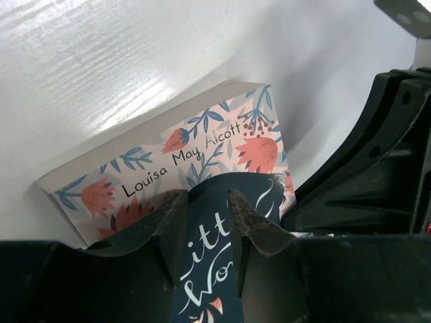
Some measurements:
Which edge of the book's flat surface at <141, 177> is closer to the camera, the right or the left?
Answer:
the left edge
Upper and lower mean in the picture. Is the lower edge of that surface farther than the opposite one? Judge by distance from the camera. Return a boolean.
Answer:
true
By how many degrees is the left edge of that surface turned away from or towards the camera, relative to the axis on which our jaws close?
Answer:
38° towards the camera
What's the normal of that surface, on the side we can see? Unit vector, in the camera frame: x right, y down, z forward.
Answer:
[0.61, 0.19, -0.77]
